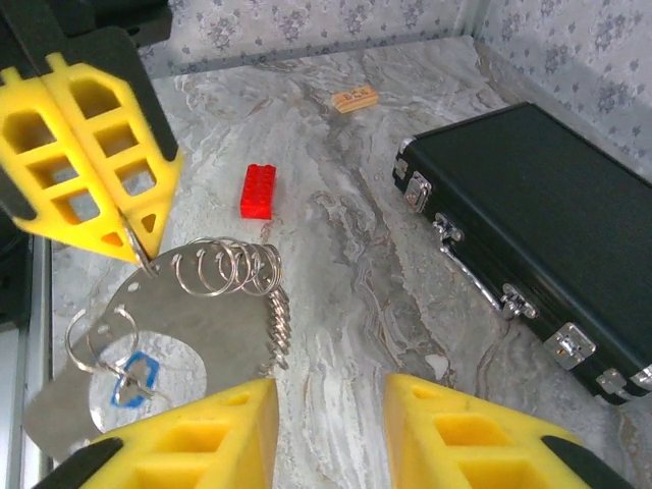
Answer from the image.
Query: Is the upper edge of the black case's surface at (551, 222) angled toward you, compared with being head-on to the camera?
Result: No
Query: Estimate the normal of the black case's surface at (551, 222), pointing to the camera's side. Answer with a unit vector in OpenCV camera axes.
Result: [0.06, -0.62, -0.78]
